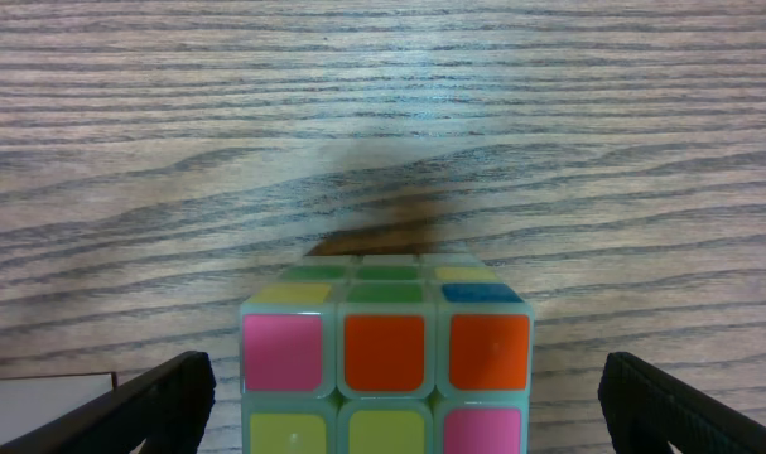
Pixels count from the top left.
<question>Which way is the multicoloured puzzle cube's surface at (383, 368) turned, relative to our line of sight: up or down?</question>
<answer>Down.</answer>
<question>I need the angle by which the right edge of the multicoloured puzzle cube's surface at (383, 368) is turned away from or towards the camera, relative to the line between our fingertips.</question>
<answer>Away by 1°.</answer>
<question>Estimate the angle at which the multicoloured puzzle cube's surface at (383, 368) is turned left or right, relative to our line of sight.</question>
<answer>Left by 1°.</answer>
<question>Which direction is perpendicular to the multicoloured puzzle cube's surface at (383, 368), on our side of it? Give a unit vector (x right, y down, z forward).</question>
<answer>x=-0.03, y=0.10, z=-0.99</answer>
